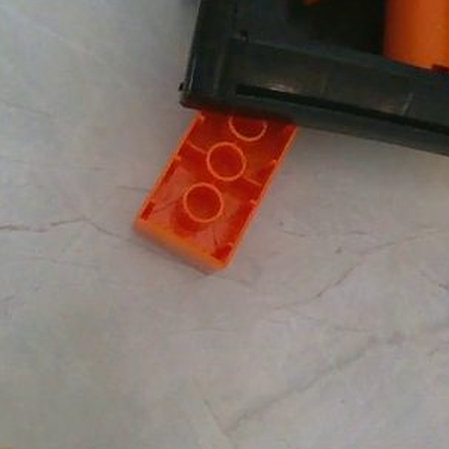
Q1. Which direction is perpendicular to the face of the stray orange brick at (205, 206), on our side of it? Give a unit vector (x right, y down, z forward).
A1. x=0.19, y=-0.25, z=-0.95

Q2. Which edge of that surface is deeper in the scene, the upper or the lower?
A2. Upper

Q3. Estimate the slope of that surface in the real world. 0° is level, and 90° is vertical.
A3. 4 degrees

